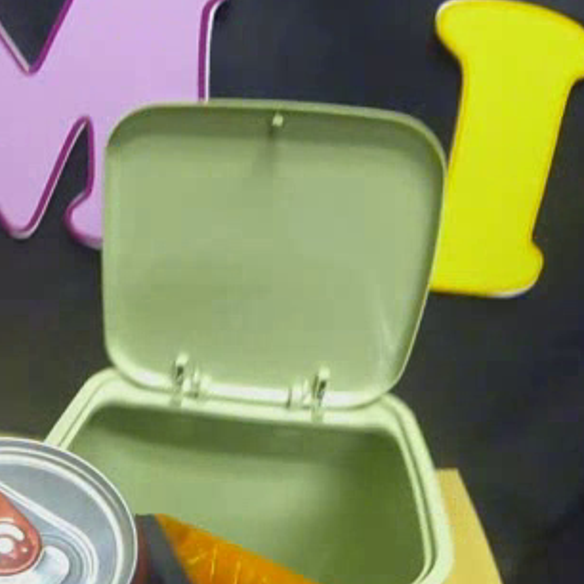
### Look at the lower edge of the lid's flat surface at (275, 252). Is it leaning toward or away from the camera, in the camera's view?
Away.

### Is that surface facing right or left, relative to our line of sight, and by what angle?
1° left.

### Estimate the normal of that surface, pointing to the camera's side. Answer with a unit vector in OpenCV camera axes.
(0.00, 0.37, -0.93)

